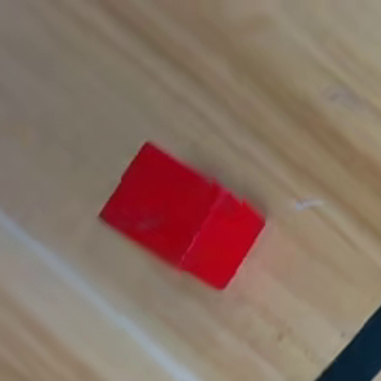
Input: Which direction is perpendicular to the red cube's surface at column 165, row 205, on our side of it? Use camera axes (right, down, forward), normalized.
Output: [-0.44, -0.30, -0.85]
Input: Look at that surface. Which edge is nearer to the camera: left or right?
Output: right
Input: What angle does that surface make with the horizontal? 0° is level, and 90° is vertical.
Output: 1 degree
